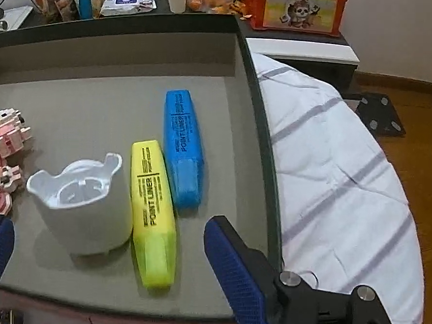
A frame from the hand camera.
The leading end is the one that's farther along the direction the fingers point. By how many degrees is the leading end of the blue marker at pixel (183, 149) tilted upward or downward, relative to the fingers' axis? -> 35° up.
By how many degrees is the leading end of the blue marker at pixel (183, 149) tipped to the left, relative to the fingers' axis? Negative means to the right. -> -7
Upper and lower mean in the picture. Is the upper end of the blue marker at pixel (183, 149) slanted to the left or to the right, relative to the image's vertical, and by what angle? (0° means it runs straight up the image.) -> 4° left.
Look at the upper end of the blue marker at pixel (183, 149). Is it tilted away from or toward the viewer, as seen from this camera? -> Away.
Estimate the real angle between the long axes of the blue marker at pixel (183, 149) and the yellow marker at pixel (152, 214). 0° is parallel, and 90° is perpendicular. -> 6°.
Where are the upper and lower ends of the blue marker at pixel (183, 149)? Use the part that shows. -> (178, 90) and (186, 208)
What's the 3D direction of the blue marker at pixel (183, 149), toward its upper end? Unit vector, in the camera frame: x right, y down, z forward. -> (-0.12, -0.80, 0.58)
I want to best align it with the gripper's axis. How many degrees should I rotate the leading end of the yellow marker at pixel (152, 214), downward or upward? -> Turn it 35° down.
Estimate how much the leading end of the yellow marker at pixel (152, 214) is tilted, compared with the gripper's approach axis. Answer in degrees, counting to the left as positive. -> 0
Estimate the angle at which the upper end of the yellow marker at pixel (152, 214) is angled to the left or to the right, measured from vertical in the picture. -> 5° left.
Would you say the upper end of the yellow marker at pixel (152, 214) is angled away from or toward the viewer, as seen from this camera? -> Away.
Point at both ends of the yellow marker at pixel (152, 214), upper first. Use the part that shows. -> (145, 141) and (157, 288)
